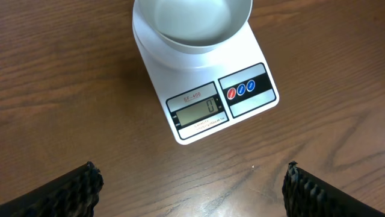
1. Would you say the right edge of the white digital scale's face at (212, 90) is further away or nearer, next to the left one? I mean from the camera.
further away
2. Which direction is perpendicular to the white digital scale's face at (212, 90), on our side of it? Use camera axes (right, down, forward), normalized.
[0.12, -0.05, -0.99]
